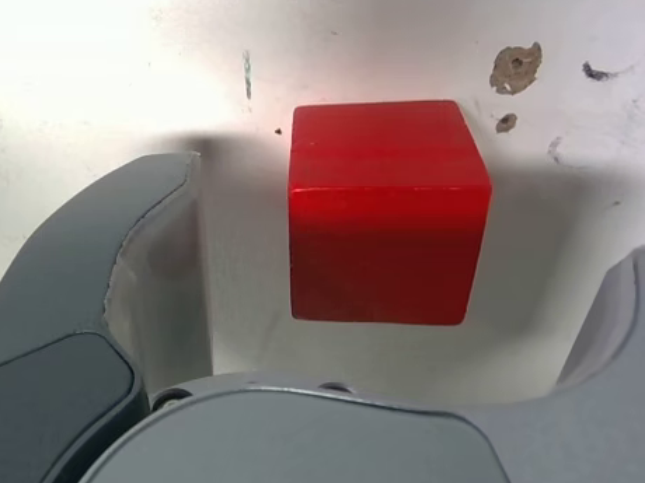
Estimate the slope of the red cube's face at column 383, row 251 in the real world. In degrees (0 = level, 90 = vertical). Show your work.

Normal (right, down, forward): (0.04, 0.56, -0.83)
Up: (0.00, 0.62, -0.79)
Result: 5°

